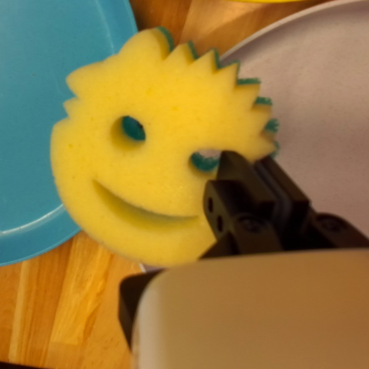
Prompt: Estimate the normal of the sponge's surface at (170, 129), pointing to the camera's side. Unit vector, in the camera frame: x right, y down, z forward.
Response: [-0.05, 0.36, -0.93]

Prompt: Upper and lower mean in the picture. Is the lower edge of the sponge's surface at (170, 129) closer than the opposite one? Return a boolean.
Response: false

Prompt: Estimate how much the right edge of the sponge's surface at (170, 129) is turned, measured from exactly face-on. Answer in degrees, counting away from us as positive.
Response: -5

